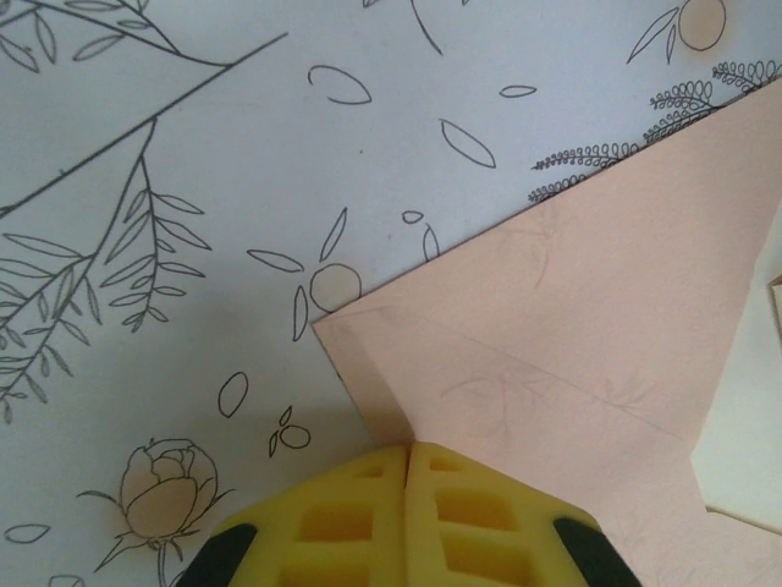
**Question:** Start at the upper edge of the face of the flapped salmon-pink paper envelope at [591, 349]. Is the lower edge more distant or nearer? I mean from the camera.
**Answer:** More distant.

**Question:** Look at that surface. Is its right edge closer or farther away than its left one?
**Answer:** Farther away.

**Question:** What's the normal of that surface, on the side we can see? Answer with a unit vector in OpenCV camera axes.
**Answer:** [0.25, 0.18, -0.95]

